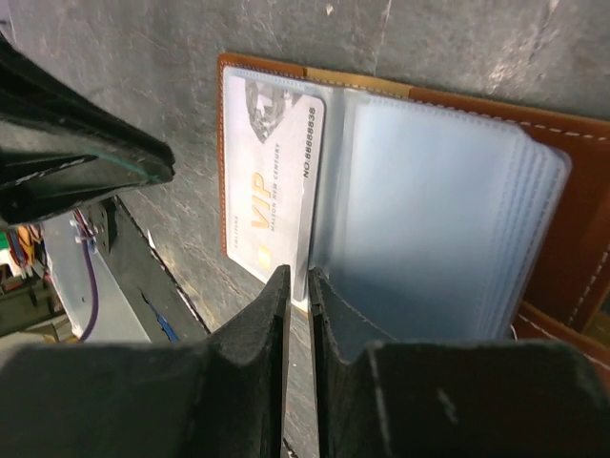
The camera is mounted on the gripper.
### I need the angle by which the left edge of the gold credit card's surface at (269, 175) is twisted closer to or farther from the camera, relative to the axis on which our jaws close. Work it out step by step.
Normal (right, down, forward): [-0.71, 0.27, -0.65]
Line between the fingertips: [1.00, -0.01, 0.01]
Result: farther by 46°

